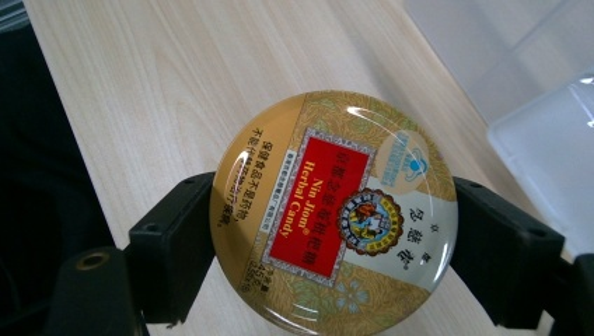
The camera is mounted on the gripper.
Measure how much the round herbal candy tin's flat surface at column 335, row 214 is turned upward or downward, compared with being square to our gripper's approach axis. 27 degrees upward.
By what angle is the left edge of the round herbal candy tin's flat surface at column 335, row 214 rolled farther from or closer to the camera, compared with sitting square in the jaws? 4 degrees farther from the camera.
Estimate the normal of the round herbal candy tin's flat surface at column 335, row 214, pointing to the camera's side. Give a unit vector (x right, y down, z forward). (-0.06, -0.16, -0.99)
